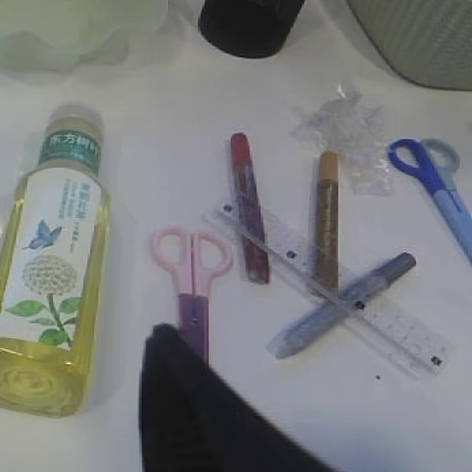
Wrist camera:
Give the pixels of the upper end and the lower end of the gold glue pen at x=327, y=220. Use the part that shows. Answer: x=327, y=152 and x=326, y=289
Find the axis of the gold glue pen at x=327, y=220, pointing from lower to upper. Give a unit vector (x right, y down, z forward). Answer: (0.09, -0.76, 0.65)
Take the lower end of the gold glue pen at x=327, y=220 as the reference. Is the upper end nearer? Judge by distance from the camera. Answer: Nope
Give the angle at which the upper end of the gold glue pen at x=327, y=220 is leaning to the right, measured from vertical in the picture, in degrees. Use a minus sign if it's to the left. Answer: 1
